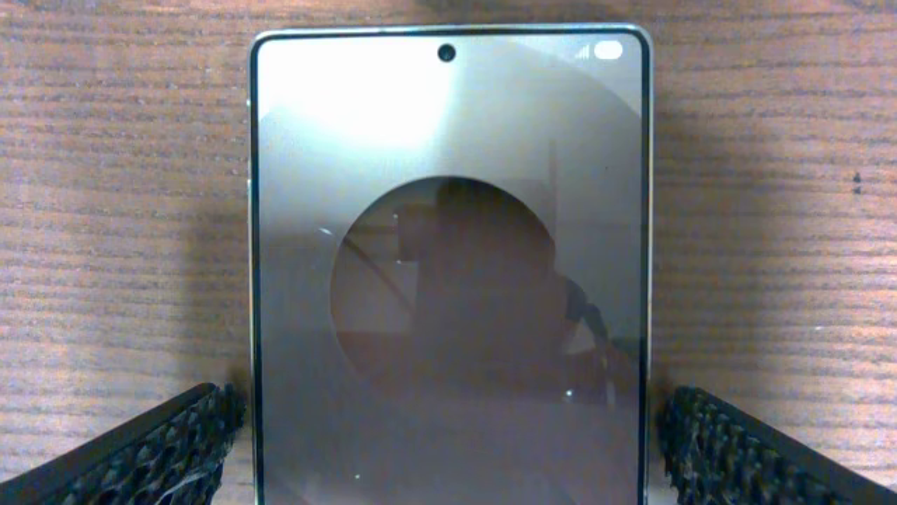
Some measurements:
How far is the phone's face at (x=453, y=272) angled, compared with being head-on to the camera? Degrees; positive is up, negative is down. -5
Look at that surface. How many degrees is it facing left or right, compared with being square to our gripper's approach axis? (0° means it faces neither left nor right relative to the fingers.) 0°
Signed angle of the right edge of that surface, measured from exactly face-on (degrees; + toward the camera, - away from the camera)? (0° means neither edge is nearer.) 0
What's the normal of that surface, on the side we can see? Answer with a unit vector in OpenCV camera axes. (-0.02, 0.05, -1.00)
